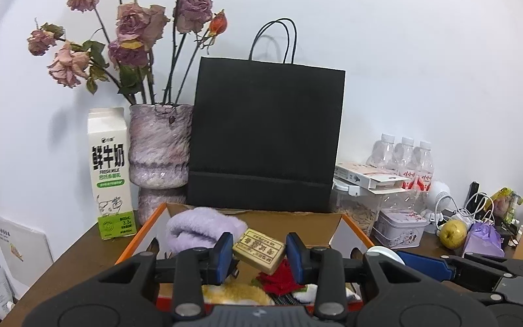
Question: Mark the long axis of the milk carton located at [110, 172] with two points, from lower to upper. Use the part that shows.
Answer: [118, 237] and [109, 107]

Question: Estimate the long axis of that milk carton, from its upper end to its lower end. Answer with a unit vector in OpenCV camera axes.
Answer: x=-0.07, y=0.98, z=0.17

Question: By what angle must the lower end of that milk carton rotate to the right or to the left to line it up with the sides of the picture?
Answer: Turn it 4 degrees to the left

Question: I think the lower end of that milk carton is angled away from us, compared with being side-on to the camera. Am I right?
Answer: Yes

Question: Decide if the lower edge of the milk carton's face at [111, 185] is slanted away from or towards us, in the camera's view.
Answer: Away from us

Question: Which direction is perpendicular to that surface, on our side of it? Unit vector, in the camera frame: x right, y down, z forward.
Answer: x=0.61, y=0.21, z=-0.76

